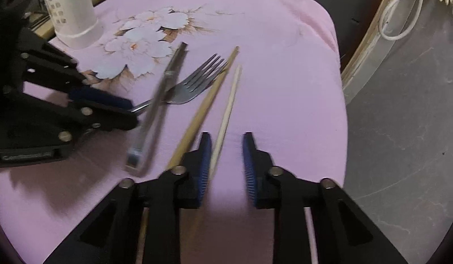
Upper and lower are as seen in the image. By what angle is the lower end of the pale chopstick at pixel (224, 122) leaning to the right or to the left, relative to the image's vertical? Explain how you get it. Ends: lower (208, 179); upper (240, 65)
Result: to the left by 15°
